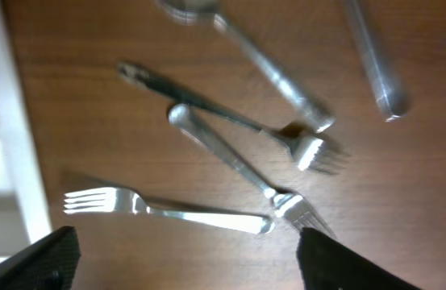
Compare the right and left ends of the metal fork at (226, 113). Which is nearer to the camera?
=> left
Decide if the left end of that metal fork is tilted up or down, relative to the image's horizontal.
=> up
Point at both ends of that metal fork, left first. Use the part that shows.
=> (118, 66) and (342, 164)
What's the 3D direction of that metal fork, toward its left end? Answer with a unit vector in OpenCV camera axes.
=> [-0.88, -0.37, -0.29]
